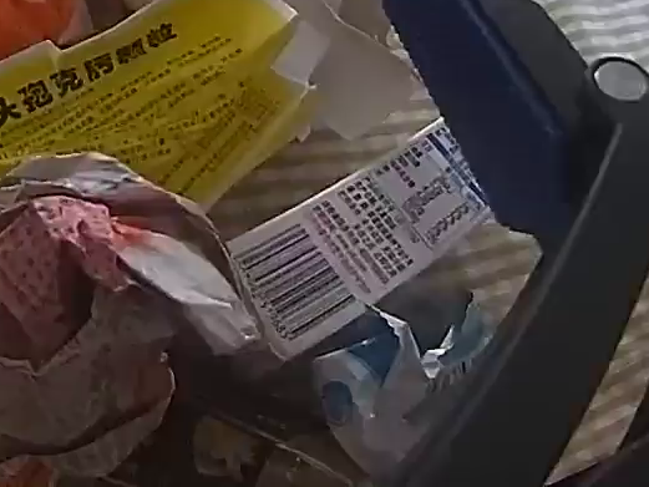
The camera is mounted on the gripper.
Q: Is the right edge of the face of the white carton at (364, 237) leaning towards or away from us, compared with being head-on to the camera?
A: Away from us
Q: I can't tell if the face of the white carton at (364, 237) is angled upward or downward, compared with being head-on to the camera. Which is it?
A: Upward
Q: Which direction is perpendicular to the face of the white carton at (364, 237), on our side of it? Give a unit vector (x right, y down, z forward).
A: [0.44, -0.39, -0.81]
